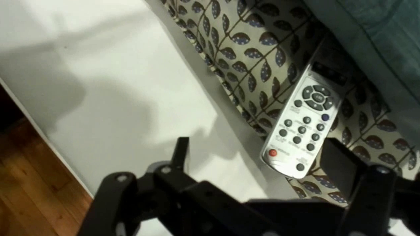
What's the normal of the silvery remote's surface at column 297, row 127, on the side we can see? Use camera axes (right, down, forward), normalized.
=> (-0.04, -0.10, -0.99)
